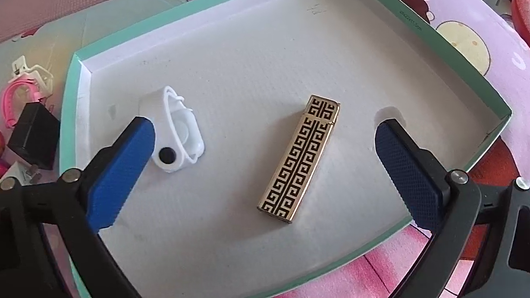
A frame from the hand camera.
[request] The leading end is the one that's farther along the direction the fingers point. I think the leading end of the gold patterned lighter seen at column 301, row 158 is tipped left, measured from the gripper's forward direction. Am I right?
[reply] Nope
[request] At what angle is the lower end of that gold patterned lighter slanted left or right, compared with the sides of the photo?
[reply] Left by 24°
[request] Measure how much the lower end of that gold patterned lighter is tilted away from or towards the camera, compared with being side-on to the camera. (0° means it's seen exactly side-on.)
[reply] Towards by 18°
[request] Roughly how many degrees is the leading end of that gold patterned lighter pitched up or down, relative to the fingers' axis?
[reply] Up by 35°
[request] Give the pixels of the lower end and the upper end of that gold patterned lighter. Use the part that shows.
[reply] column 273, row 217 and column 326, row 97
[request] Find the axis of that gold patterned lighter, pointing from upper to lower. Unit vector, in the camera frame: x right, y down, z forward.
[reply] [-0.43, 0.87, -0.26]
